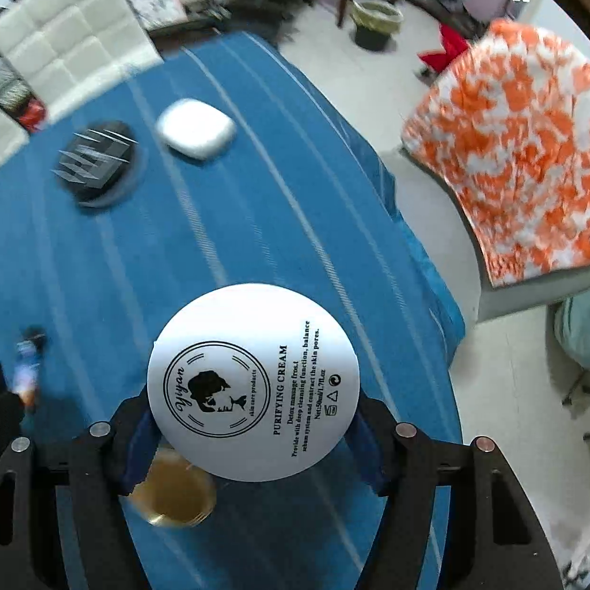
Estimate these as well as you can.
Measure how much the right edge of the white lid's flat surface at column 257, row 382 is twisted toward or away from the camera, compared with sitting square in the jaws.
1 degree toward the camera
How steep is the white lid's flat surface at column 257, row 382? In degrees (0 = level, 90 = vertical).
8 degrees
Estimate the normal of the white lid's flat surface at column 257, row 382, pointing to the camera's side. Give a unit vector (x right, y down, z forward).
[0.13, 0.00, -0.99]
